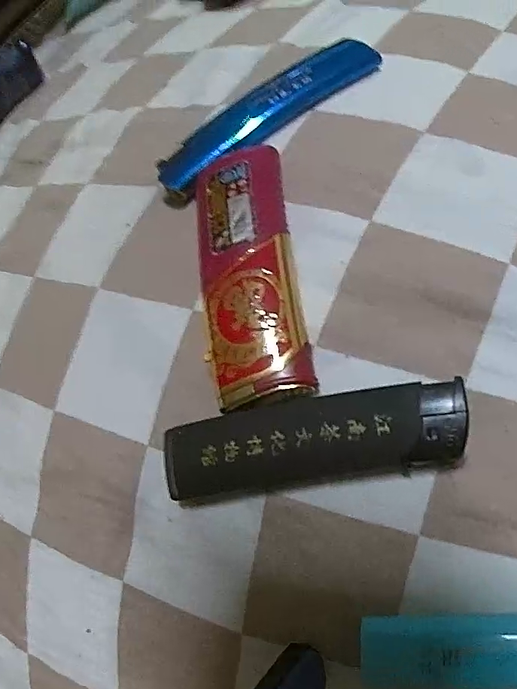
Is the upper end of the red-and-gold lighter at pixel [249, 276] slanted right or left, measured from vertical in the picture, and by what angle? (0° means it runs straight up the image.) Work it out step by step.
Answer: Ends: upper [241, 149]; lower [270, 404]
Result: Left by 6 degrees.
